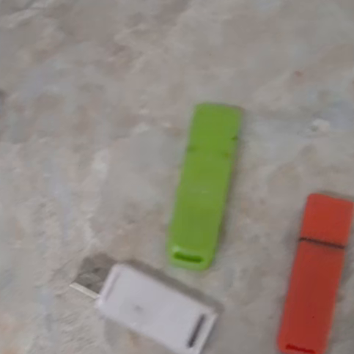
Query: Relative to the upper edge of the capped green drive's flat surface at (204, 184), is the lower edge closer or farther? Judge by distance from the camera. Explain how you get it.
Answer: Normal (right, down, forward): (-0.05, -0.42, -0.91)
Result: closer
